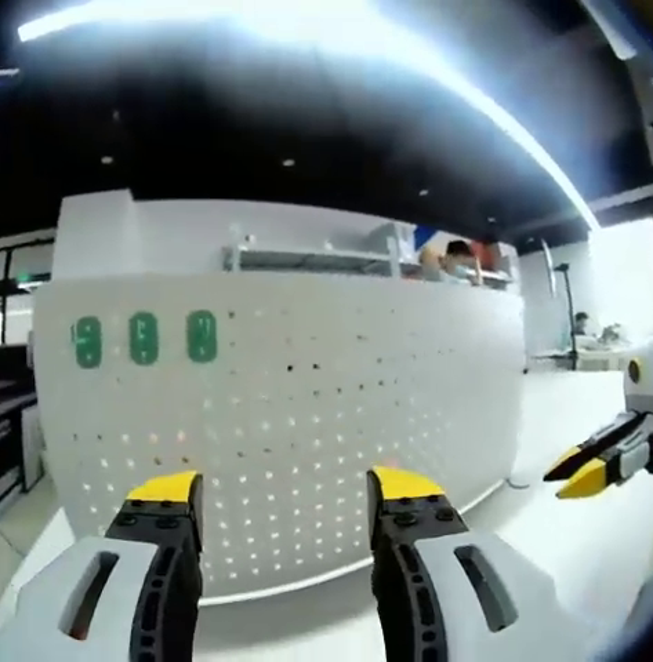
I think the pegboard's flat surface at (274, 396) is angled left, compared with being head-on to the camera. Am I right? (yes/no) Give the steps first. Normal (right, down, forward): (0.45, -0.05, -0.89)
Result: no
